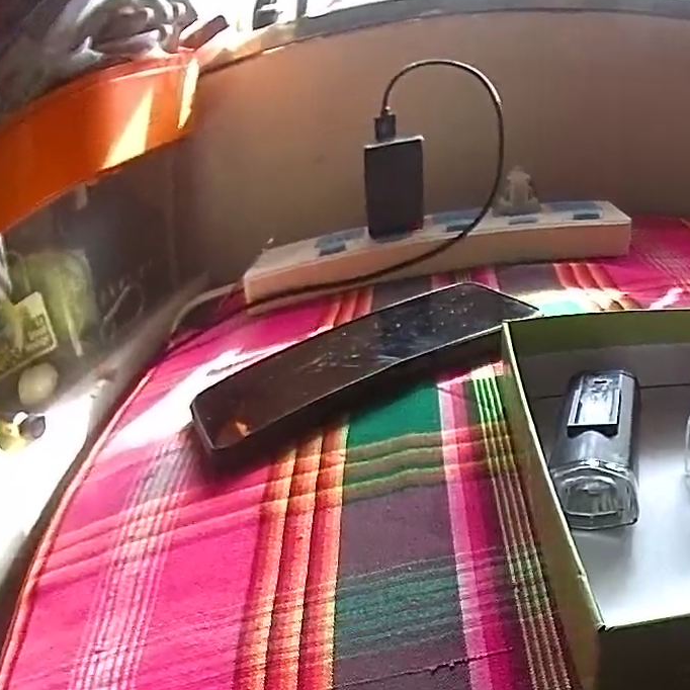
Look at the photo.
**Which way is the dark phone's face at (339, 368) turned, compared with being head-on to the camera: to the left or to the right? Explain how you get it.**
Normal (right, down, forward): x=-0.21, y=-0.90, z=-0.38
Result: left

